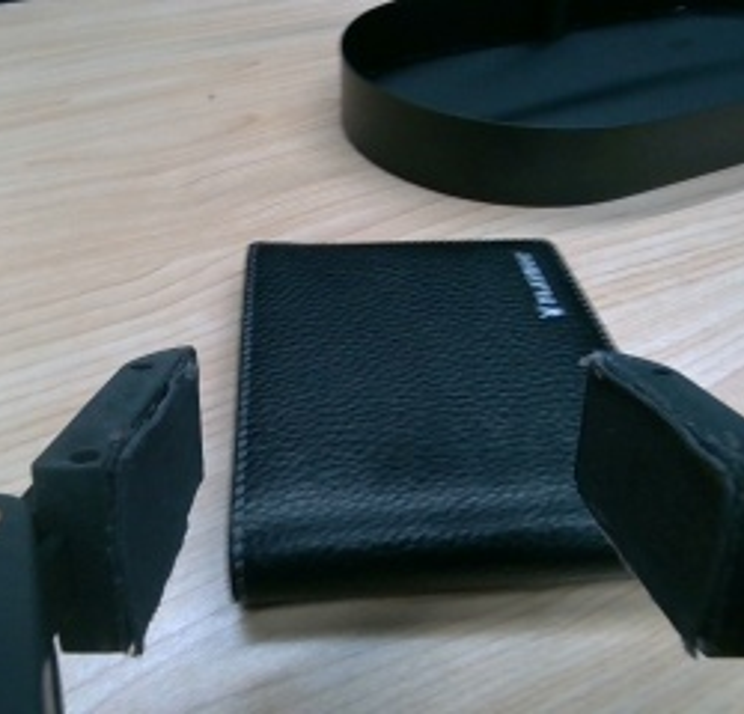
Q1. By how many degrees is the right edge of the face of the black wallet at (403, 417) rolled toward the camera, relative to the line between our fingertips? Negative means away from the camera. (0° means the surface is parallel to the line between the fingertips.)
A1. -1

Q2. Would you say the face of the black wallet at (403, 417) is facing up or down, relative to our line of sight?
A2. up

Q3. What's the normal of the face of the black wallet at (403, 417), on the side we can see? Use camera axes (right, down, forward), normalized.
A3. (0.05, -0.71, -0.70)

